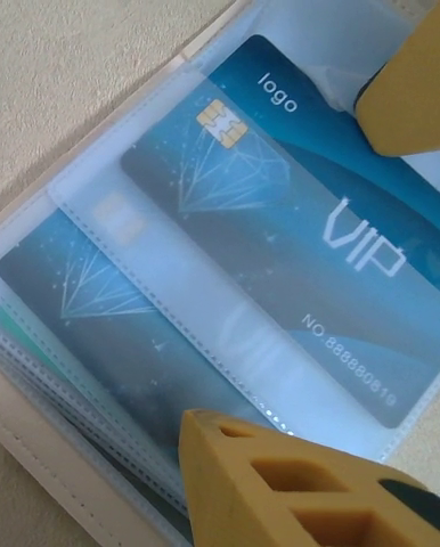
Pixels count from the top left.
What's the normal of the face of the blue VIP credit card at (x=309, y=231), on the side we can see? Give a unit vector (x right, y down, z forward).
(0.37, -0.15, -0.92)
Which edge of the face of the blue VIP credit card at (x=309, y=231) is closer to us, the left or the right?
The left edge.
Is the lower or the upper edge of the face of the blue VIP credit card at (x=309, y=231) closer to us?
The lower edge.
